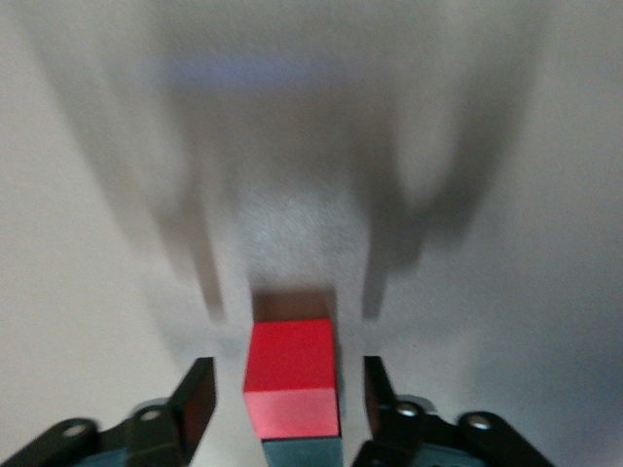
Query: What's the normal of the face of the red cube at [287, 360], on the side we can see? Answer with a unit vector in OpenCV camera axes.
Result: (-0.04, -0.88, -0.48)
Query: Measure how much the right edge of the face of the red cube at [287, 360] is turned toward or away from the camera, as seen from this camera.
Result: 6° toward.
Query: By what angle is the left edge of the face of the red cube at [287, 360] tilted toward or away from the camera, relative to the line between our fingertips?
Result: 2° away.
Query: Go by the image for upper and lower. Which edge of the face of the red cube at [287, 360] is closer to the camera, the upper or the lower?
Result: Lower.
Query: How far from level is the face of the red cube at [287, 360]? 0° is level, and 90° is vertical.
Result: 85°.
